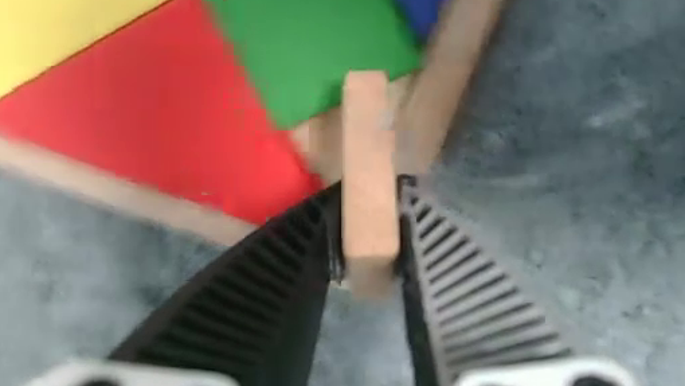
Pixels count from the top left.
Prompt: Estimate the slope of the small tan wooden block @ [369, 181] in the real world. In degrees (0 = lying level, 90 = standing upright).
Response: 42 degrees

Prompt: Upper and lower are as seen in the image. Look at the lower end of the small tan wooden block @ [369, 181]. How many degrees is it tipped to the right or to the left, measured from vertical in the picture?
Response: 2 degrees right

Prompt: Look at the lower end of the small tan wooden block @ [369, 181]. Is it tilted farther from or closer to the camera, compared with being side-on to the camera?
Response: closer

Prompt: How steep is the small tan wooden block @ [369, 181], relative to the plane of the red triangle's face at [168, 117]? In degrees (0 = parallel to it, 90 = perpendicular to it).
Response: 43 degrees

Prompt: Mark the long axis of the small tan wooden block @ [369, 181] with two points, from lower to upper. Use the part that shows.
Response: [373, 296] and [366, 71]

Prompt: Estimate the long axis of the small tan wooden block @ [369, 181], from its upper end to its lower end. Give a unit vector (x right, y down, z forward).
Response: [0.02, 0.96, -0.26]

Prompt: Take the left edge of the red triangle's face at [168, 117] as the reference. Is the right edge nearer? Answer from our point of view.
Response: yes

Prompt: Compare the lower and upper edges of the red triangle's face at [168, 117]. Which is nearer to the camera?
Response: upper

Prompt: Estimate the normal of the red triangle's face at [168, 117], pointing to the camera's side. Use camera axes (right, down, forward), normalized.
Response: [-0.21, 0.48, -0.86]

